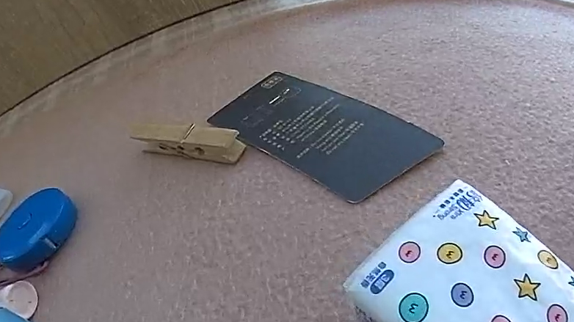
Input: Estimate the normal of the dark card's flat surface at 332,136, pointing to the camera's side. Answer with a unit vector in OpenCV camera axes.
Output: [-0.30, -0.68, -0.67]
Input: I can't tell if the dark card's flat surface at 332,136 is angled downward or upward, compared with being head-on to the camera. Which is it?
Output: up
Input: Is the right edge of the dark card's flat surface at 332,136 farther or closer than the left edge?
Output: closer
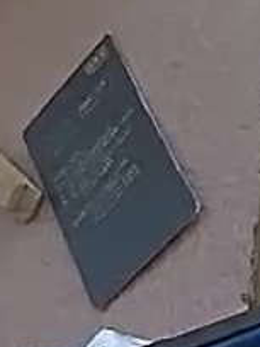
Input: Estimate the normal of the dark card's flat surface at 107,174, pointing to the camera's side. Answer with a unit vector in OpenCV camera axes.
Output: [-0.73, -0.37, -0.58]
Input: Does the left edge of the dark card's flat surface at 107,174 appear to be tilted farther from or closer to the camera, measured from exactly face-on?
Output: farther
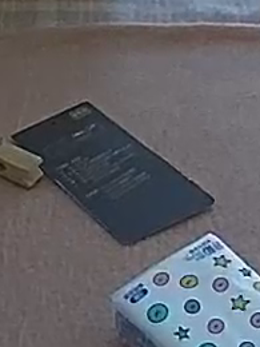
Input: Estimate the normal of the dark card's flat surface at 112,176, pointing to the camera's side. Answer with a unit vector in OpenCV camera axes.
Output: [0.01, -0.72, -0.69]
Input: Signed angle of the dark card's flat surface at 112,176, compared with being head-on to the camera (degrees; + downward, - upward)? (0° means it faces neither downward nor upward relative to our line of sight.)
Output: -46
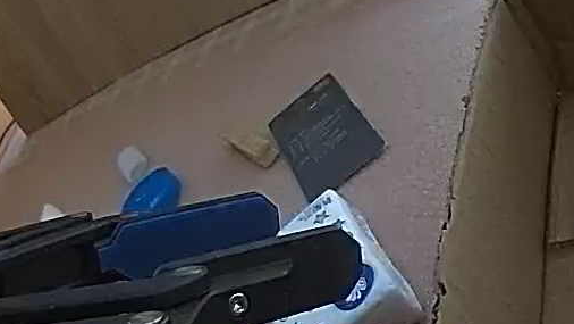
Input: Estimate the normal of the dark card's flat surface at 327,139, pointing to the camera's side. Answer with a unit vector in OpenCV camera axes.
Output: [-0.63, -0.58, -0.52]
